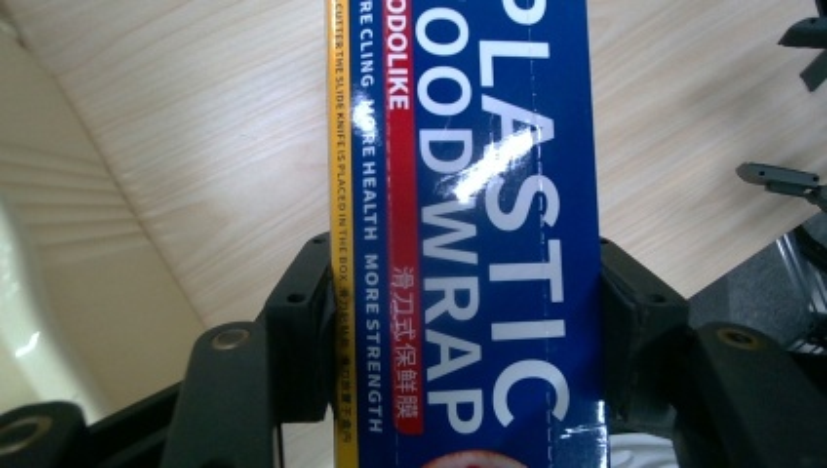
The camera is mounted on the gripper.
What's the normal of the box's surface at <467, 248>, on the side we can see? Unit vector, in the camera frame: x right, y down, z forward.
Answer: x=0.06, y=-0.07, z=-1.00
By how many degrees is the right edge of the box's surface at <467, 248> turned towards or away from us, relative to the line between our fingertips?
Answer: 3° away from us
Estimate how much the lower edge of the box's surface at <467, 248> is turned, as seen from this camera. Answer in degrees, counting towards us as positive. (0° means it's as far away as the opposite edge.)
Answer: 2
